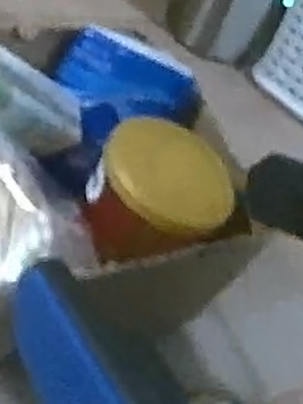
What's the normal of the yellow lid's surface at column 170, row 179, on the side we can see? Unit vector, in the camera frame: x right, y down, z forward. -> x=0.48, y=-0.61, z=-0.63
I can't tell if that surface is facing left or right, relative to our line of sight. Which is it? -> Right
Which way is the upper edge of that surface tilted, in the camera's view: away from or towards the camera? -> Away
